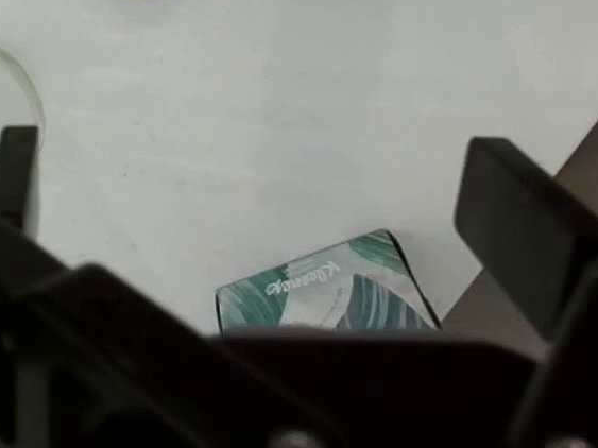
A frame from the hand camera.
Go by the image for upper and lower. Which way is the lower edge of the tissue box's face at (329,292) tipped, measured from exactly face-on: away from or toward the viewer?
Toward.
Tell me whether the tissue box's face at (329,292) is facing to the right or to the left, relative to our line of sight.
Left.
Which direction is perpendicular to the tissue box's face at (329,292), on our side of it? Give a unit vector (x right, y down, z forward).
(-0.33, -0.71, -0.62)
